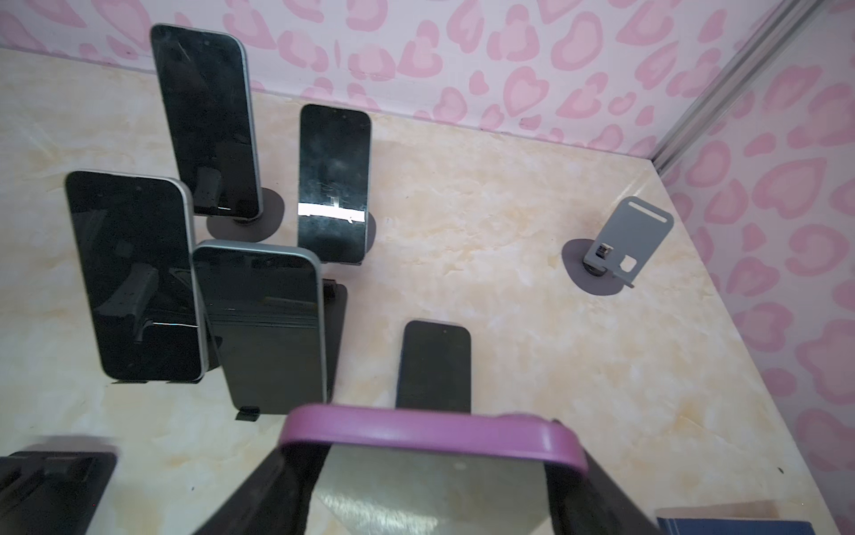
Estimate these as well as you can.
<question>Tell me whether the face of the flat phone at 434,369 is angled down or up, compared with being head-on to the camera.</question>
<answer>Up.</answer>
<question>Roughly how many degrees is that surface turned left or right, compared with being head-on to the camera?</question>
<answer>Right by 10°.</answer>
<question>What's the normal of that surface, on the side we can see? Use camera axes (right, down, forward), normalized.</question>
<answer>[0.15, -0.51, -0.85]</answer>
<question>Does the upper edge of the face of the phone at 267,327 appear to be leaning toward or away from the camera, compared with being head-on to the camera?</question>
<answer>Toward.</answer>
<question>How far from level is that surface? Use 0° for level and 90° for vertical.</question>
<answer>65°.</answer>
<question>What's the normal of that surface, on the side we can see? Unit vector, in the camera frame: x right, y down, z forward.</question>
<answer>[0.06, 0.54, -0.84]</answer>
